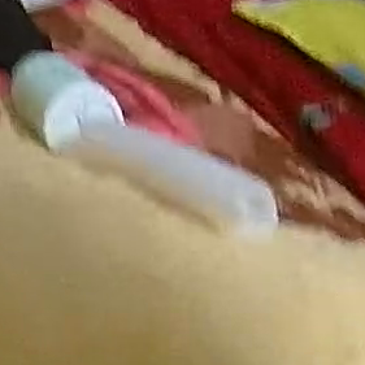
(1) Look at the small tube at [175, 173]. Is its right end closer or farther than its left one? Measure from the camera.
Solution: Closer.
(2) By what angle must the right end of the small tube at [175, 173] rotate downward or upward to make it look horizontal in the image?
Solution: Turn it 24° up.
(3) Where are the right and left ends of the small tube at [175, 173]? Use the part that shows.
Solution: [278, 223] and [69, 129]
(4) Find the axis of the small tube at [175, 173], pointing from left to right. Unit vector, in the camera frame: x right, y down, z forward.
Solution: (0.73, 0.30, -0.62)
